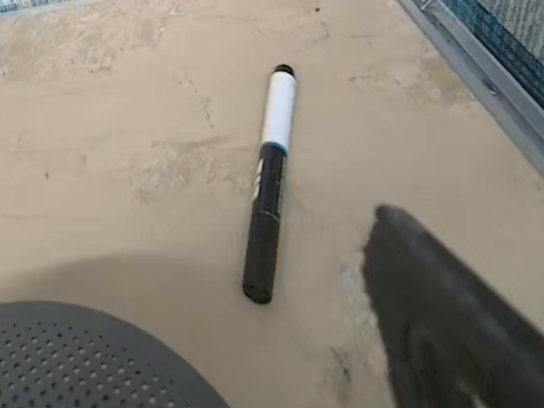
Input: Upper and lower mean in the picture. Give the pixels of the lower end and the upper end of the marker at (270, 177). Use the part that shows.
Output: (255, 302) and (284, 64)
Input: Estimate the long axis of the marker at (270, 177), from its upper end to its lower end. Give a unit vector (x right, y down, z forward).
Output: [-0.15, 0.82, -0.55]
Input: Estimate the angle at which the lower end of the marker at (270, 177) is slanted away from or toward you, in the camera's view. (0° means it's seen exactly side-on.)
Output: toward me by 37 deg
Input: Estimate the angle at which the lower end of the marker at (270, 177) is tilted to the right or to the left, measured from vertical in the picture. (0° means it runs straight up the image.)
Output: to the left by 7 deg
